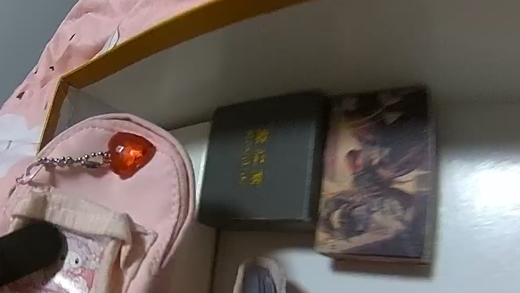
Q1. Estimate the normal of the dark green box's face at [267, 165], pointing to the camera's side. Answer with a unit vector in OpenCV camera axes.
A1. x=-0.53, y=-0.36, z=-0.77

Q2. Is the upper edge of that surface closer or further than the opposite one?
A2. further

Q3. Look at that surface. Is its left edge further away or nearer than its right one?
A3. further away

